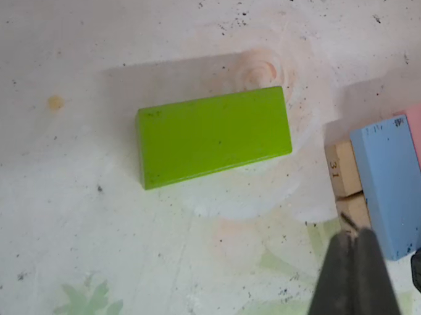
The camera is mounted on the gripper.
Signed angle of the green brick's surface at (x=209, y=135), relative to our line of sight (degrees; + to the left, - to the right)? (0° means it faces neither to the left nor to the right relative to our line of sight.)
-10
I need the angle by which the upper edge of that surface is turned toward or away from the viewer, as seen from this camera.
Away from the viewer by 4°.
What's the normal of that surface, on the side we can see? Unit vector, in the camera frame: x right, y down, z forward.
(0.17, -0.03, -0.98)
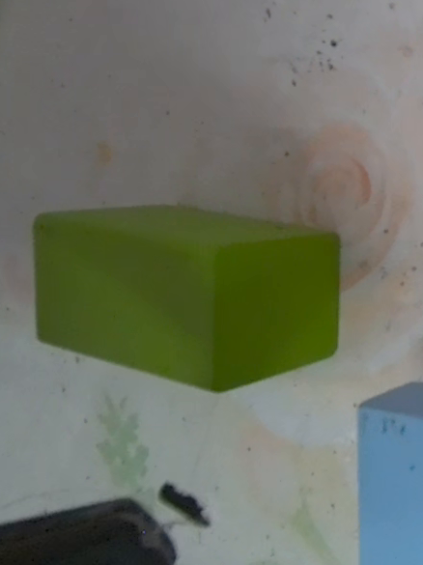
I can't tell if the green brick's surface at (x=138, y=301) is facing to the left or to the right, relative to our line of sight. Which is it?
To the left.
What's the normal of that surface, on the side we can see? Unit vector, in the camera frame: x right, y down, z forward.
(-0.83, 0.14, -0.55)
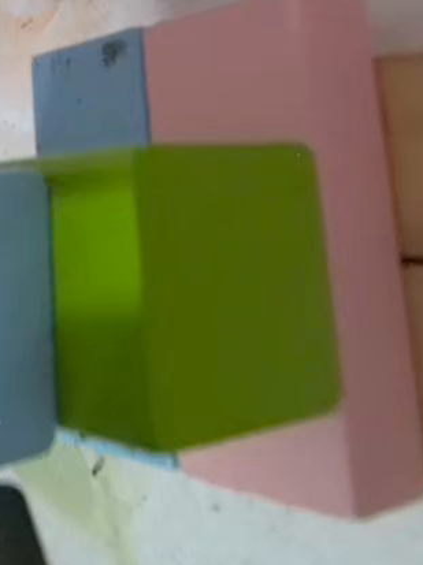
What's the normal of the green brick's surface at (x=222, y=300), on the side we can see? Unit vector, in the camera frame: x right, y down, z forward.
(0.72, 0.02, -0.69)
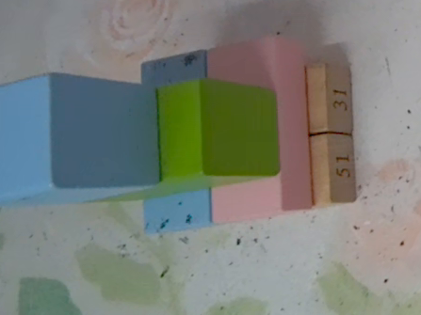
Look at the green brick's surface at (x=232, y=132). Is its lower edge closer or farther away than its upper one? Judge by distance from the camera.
Closer.
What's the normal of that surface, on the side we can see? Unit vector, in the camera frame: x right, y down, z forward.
(0.68, -0.14, -0.72)
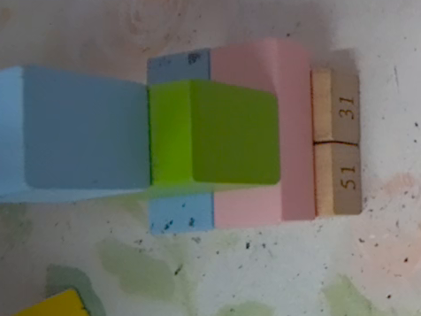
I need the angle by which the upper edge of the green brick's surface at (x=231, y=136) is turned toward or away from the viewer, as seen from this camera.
Away from the viewer by 8°.
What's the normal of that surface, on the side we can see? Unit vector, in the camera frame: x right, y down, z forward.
(0.64, -0.09, -0.77)
